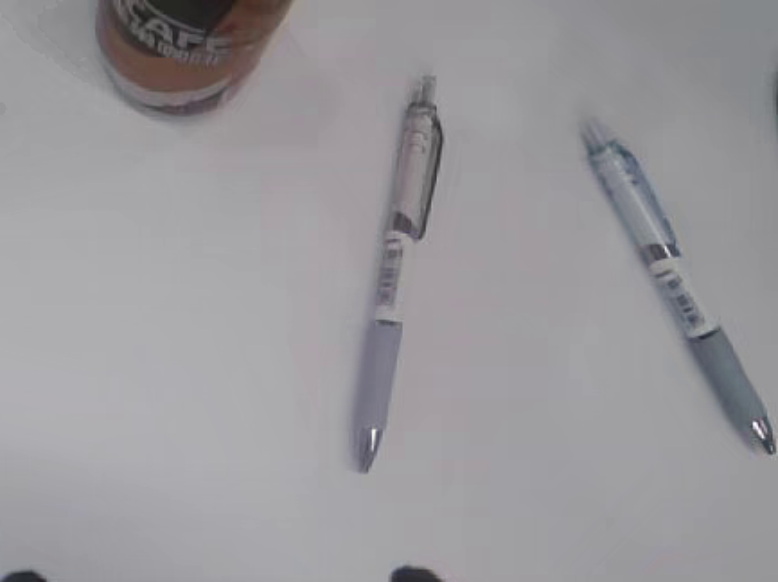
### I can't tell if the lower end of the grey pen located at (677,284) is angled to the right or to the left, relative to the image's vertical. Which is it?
Right.

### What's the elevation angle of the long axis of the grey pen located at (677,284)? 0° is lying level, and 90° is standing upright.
1 degree.

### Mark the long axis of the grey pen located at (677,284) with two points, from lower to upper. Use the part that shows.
(767,455) and (590,120)

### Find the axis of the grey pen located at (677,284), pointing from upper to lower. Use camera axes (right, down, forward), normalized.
x=0.48, y=0.88, z=0.04

